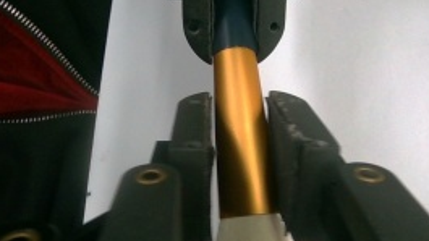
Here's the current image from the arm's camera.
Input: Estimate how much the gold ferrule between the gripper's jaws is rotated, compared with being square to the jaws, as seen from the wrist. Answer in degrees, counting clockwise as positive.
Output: -3
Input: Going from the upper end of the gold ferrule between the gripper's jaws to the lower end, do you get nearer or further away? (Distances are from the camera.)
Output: nearer
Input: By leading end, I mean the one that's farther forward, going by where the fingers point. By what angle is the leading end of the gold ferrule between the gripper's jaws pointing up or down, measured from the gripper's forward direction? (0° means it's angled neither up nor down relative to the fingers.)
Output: up by 55 deg
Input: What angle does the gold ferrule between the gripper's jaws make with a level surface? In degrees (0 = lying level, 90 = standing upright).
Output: 1 deg
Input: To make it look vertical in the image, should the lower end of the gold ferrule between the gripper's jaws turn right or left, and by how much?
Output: turn it left by 3 deg
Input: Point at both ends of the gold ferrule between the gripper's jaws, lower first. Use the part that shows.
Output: <246, 216> and <236, 48>
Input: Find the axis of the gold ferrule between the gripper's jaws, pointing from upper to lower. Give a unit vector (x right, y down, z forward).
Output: x=0.04, y=0.94, z=-0.33
